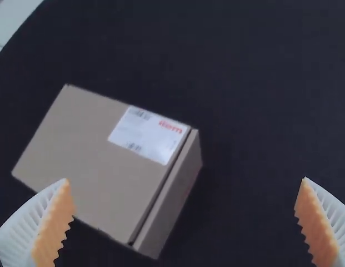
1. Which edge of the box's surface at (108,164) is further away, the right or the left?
The left edge
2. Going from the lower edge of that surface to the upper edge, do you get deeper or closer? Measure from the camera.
Deeper
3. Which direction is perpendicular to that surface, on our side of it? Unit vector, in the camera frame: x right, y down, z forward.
x=-0.16, y=-0.44, z=-0.88
